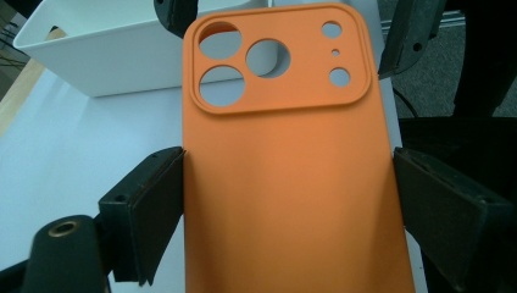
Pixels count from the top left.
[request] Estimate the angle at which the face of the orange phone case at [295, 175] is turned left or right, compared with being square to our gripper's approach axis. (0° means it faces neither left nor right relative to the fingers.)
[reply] 2° left
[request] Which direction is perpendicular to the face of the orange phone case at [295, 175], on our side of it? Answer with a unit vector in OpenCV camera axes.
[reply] (-0.03, -0.19, -0.98)
